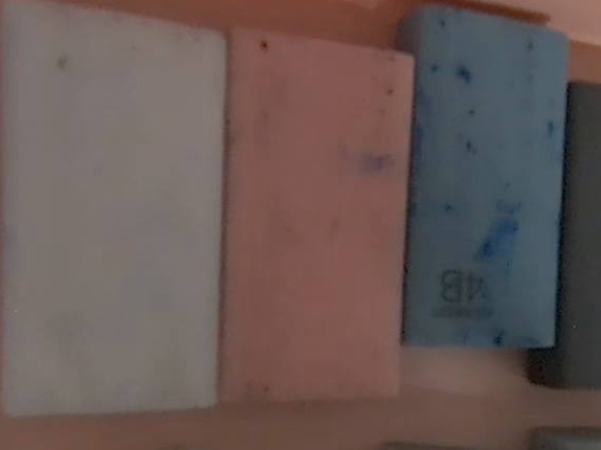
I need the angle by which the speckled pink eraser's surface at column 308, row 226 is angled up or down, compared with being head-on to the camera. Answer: 0°
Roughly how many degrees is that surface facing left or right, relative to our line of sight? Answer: 16° right
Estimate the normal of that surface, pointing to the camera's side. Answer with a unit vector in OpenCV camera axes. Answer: [0.26, 0.00, -0.96]
